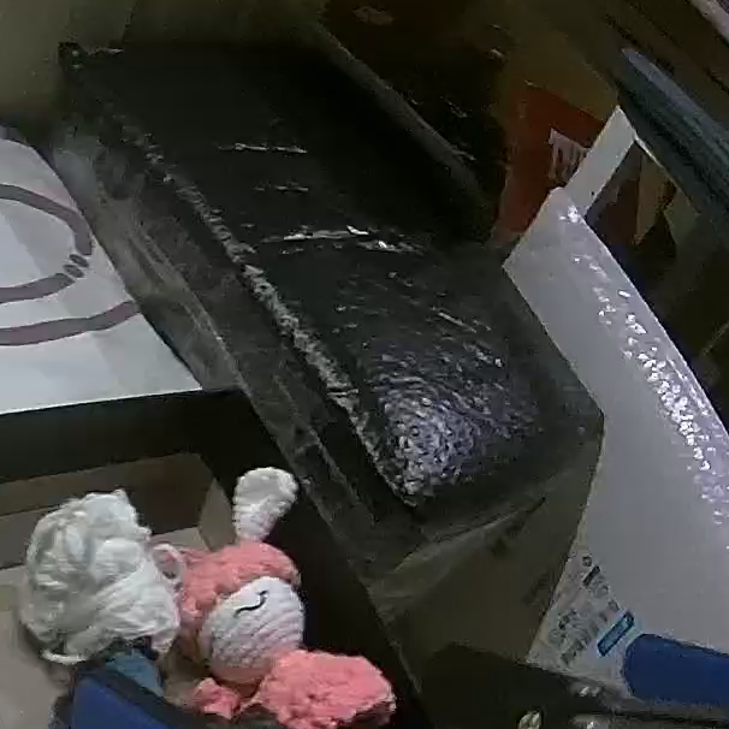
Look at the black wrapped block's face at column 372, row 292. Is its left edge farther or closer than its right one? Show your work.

Normal (right, down, forward): x=0.53, y=-0.61, z=-0.59
Result: Closer

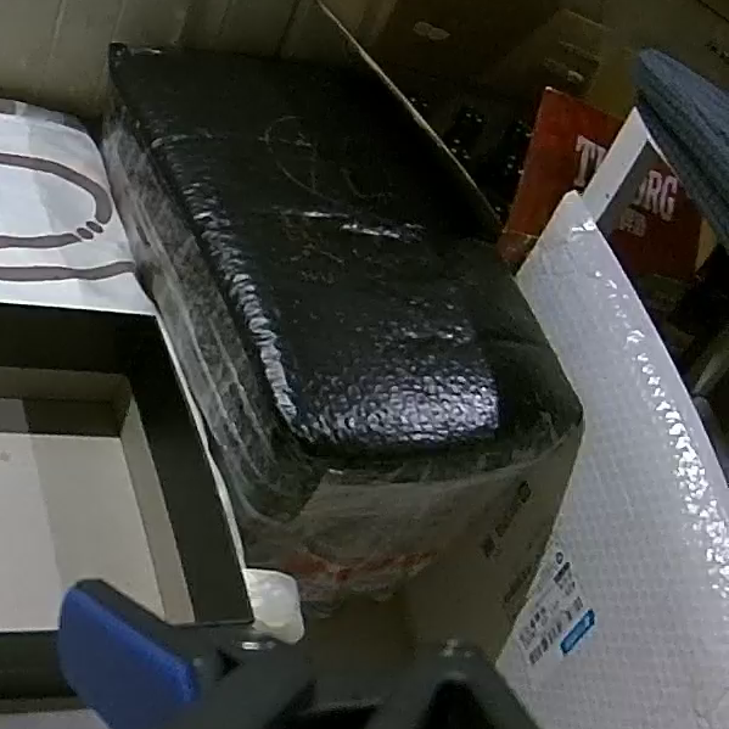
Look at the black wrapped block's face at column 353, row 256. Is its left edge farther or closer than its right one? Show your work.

Normal (right, down, forward): x=0.45, y=-0.60, z=-0.66
Result: Closer

